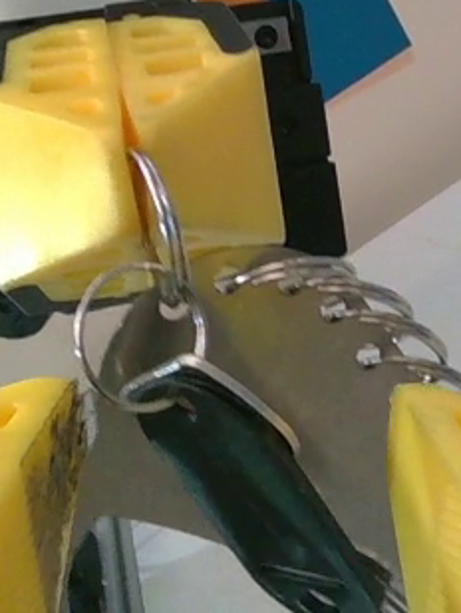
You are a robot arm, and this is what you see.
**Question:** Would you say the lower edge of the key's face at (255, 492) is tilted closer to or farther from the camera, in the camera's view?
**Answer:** Farther.

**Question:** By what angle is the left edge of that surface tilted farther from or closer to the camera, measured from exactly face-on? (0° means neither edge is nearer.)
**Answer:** Farther by 11°.

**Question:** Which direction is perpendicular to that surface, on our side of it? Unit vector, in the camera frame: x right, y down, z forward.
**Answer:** x=-0.17, y=0.49, z=-0.86

